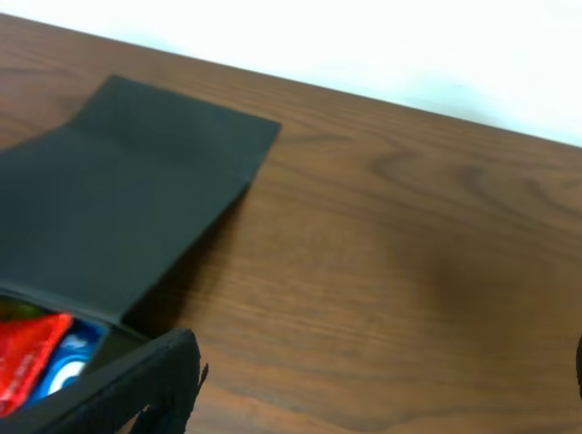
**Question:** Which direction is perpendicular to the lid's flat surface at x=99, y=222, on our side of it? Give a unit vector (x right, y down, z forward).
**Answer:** [0.06, -0.79, -0.61]

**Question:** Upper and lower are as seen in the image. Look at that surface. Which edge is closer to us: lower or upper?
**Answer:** lower

